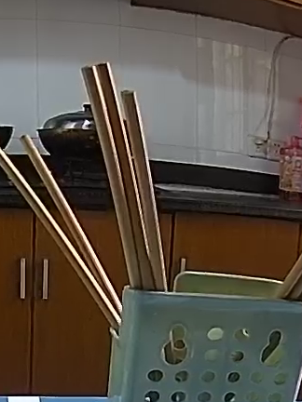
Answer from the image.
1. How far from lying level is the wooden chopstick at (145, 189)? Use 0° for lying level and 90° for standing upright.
73°.
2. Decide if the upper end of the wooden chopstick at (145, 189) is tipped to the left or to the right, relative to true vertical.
Left.
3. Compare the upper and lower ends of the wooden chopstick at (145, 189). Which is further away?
Lower.
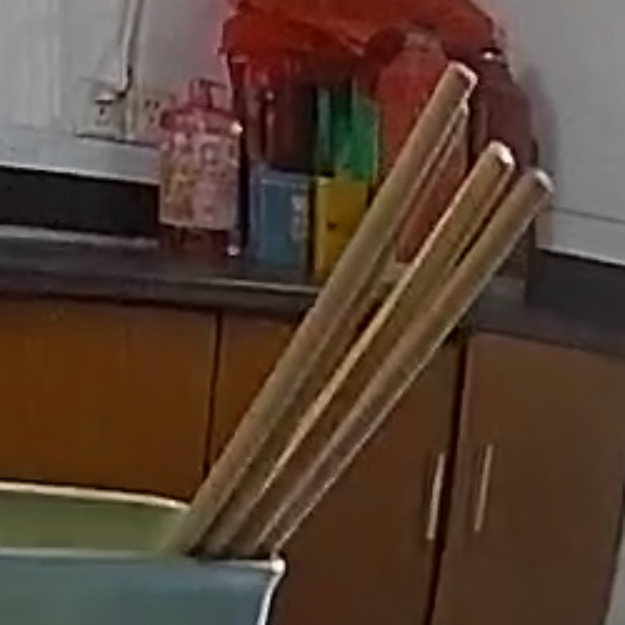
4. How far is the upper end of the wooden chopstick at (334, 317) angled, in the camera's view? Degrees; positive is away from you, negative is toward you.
-4
